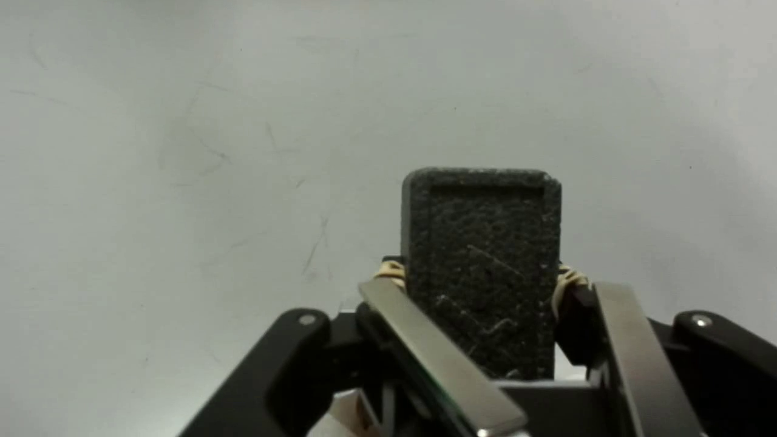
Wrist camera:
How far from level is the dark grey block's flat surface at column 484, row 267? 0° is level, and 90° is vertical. 8 deg
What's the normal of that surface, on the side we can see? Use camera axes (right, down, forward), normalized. x=0.07, y=-0.04, z=-1.00
